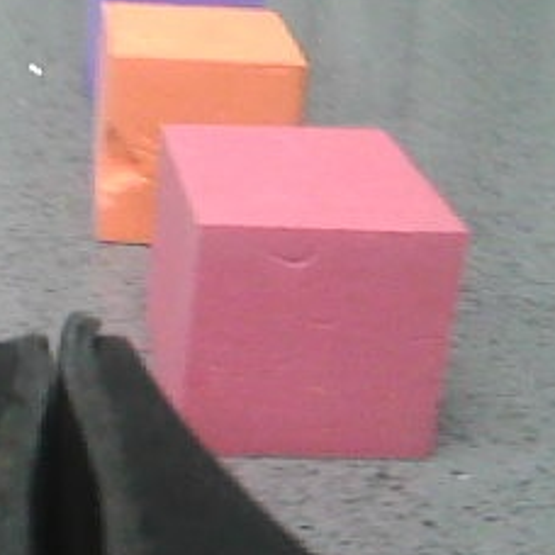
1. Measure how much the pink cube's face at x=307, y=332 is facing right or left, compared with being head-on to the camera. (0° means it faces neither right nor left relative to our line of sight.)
Right by 14°
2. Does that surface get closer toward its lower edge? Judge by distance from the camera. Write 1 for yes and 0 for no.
0
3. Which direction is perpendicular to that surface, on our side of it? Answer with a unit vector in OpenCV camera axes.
x=0.19, y=0.49, z=-0.85
